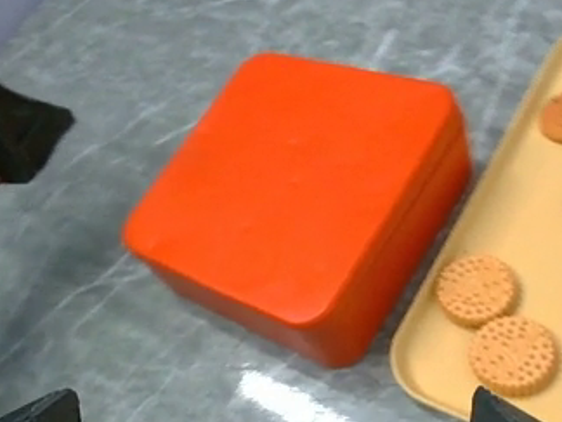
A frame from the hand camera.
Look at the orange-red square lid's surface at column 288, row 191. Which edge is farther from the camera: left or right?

left

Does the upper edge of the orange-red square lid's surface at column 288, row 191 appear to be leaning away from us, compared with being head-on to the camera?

yes

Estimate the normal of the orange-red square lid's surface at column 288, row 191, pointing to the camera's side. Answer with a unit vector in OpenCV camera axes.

[-0.39, -0.56, -0.73]

